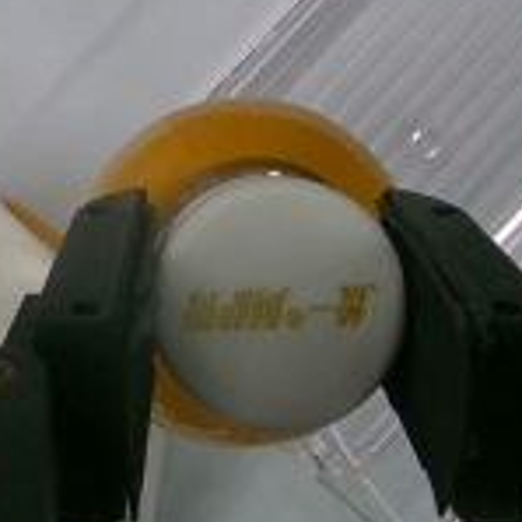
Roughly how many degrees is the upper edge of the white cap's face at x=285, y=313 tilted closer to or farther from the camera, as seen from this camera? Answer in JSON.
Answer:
{"direction": "closer", "degrees": 10}
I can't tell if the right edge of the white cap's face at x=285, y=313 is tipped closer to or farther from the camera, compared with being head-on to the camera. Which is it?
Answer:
farther
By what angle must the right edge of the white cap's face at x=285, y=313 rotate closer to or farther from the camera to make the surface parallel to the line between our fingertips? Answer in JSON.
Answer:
{"turn": "closer", "degrees": 1}
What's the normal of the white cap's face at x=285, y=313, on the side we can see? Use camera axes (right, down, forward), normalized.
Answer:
x=0.11, y=0.11, z=-0.99
